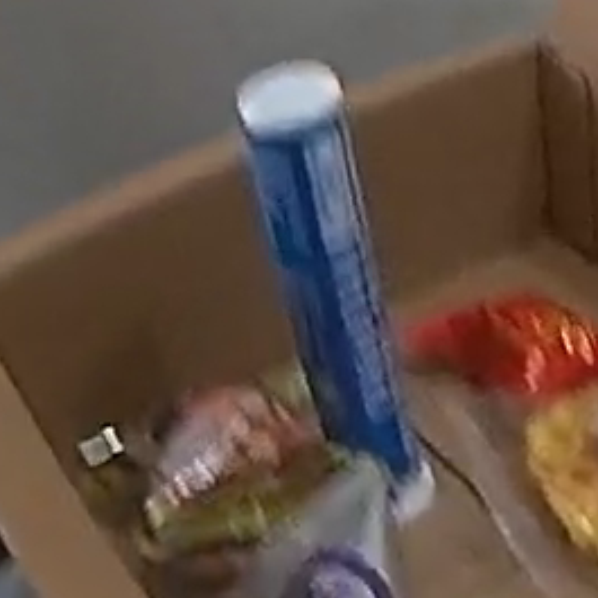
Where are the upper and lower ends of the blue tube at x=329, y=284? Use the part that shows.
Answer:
x=278, y=64 and x=389, y=501
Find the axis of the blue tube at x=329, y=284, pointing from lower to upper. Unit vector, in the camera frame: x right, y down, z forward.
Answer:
x=-0.23, y=-0.81, z=-0.54
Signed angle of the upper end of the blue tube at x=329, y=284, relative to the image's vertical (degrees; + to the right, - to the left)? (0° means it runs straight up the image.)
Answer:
-14
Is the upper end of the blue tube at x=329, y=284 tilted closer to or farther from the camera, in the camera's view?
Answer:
Closer
